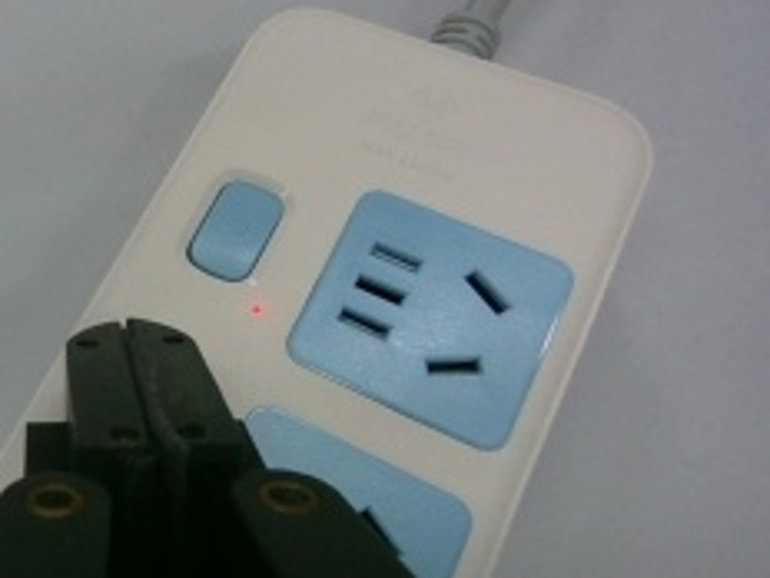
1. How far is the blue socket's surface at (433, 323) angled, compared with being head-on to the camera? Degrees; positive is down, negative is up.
-22
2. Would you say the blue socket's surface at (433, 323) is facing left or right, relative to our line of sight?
Right.
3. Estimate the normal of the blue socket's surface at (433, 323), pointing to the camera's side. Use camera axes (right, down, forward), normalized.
[0.24, -0.40, -0.88]
